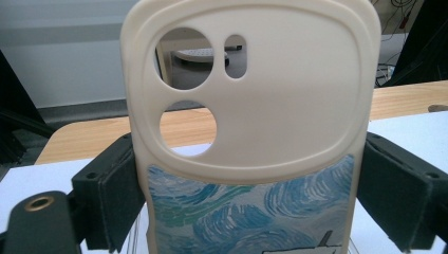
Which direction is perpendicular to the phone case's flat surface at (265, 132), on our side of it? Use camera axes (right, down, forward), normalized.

x=0.03, y=0.24, z=-0.97

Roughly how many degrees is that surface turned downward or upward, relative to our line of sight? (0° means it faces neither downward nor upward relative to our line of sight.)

Down by 15°

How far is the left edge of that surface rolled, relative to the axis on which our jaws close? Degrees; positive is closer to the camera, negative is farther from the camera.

2

